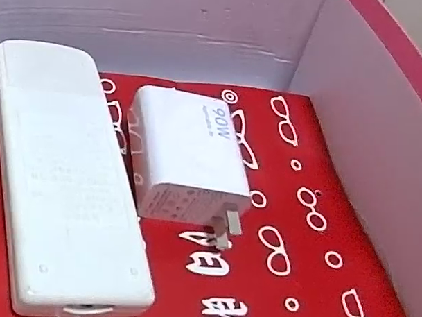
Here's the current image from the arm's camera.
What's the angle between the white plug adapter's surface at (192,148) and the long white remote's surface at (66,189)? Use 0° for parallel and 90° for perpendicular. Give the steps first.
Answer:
Normal (right, down, forward): x=0.39, y=-0.60, z=-0.70
Other normal: x=0.53, y=-0.56, z=-0.64
Result: 10 degrees
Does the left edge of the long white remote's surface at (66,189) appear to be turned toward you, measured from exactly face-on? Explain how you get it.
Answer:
Normal (right, down, forward): x=0.53, y=-0.56, z=-0.64
Result: Yes
